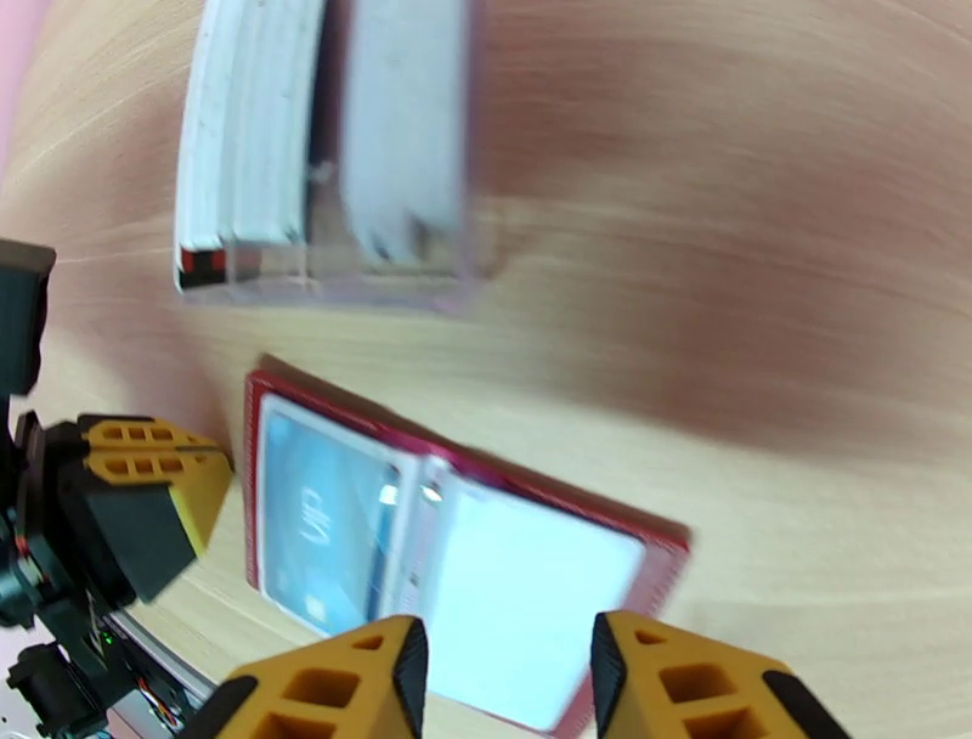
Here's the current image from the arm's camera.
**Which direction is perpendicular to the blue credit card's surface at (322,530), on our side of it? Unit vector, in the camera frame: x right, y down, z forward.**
[-0.33, 0.18, -0.93]

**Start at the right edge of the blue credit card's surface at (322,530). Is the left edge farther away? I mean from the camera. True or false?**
true

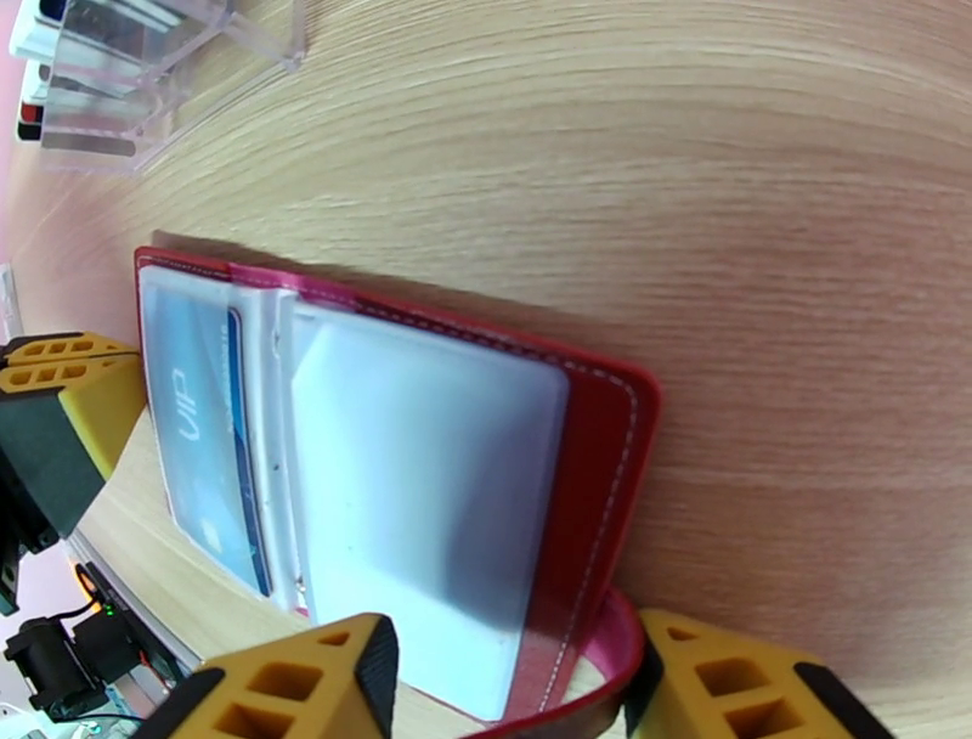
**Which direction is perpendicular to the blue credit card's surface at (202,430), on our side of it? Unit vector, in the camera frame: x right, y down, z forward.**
[-0.46, 0.22, -0.86]

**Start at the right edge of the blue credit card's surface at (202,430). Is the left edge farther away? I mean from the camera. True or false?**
true

